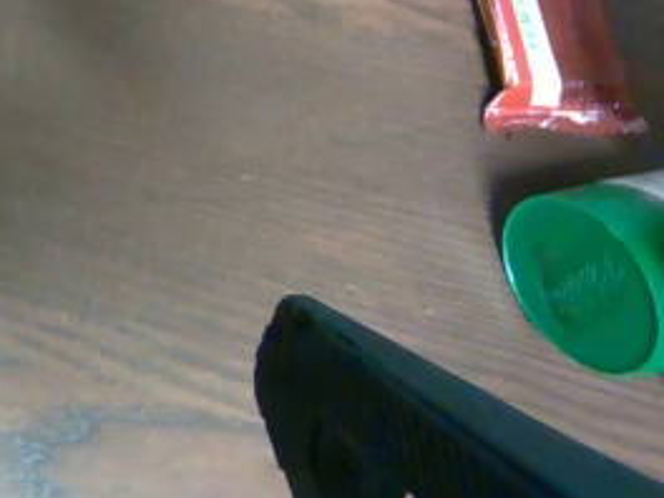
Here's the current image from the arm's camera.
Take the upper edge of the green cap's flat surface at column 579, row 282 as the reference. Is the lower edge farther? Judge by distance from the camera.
yes
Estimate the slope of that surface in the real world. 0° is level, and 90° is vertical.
88°
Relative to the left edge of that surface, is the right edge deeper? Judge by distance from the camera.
no
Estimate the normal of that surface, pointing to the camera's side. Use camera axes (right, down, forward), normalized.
x=-0.89, y=0.21, z=-0.40
